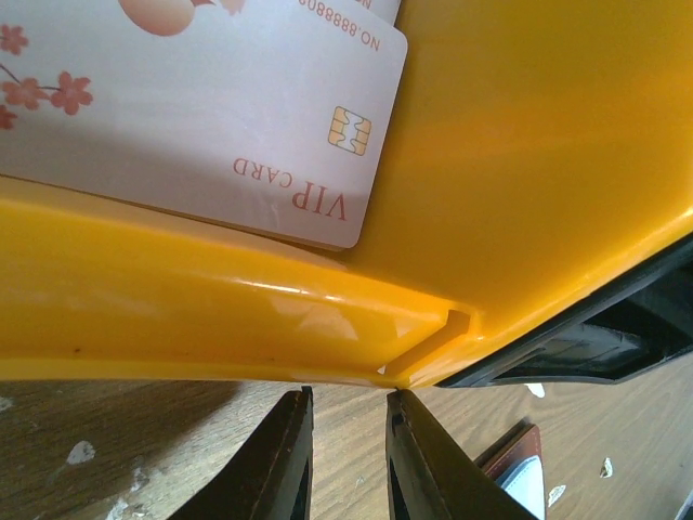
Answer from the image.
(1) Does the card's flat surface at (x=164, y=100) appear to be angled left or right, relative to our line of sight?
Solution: Right.
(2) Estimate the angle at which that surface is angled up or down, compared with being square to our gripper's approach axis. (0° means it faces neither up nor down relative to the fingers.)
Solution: Up by 11°.
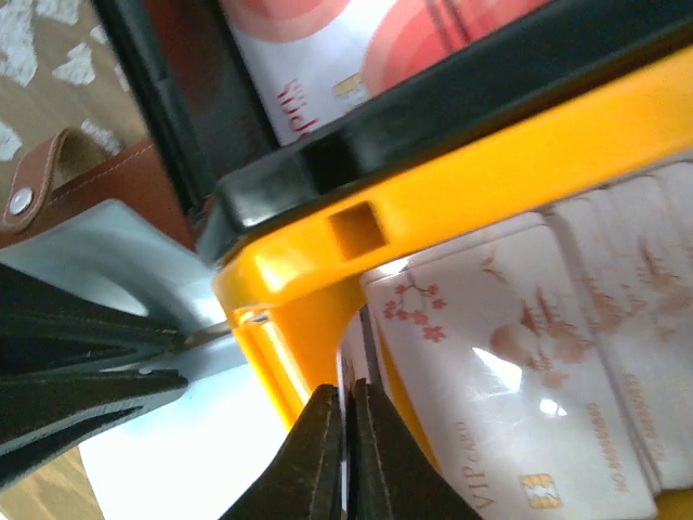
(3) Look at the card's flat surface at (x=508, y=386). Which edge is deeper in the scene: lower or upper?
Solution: The lower edge.
